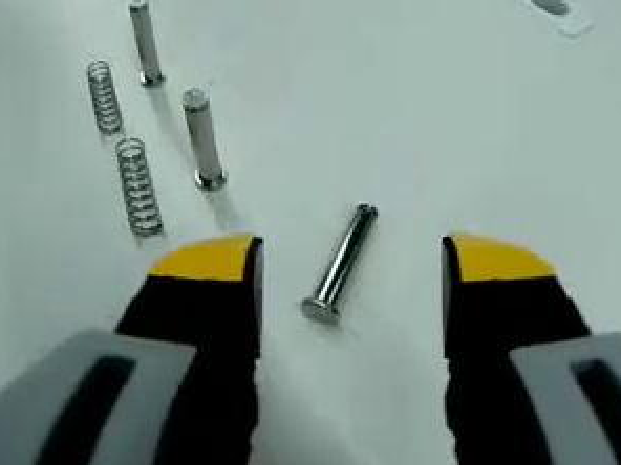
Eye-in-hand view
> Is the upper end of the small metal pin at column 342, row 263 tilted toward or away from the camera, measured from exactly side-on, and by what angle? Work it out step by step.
Ends: upper column 368, row 204; lower column 314, row 320
Axis, lower to upper (right, down, forward): x=0.40, y=-0.77, z=0.50
Result: away by 29°
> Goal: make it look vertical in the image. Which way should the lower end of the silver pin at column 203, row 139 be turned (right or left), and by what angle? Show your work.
Ends: lower column 213, row 189; upper column 194, row 88
Result: turn it left by 11°
